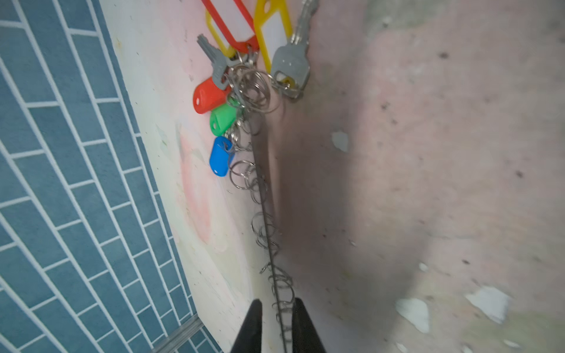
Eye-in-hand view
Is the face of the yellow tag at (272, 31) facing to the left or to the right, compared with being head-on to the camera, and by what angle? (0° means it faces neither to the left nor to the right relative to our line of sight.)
35° to the left.
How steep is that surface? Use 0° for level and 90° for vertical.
10°.
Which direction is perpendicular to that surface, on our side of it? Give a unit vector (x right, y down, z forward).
(-0.53, 0.33, -0.79)
